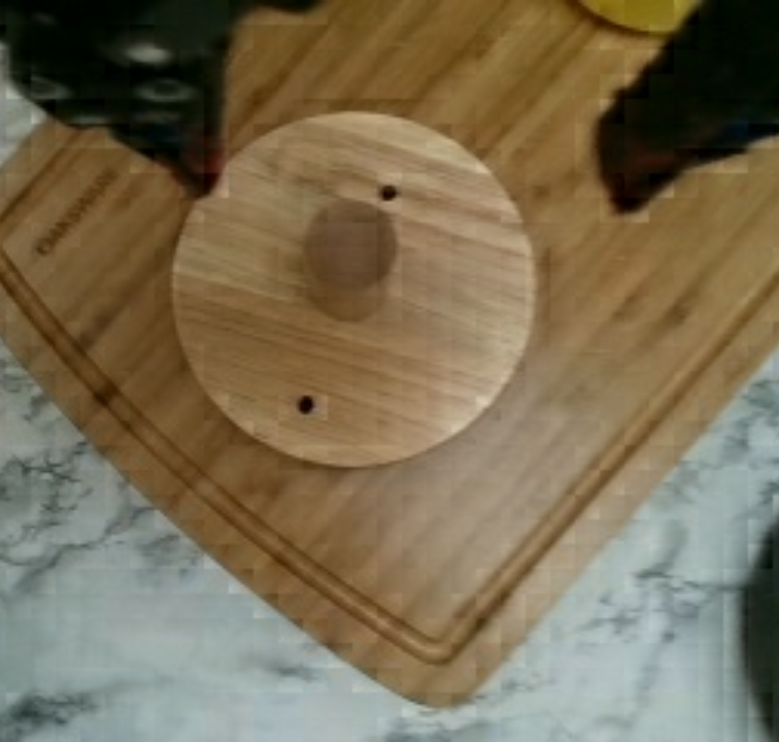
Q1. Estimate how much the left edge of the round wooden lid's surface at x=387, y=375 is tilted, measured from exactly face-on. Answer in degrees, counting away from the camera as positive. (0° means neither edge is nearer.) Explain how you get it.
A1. Normal (right, down, forward): x=0.03, y=-0.10, z=-0.99
Result: -2

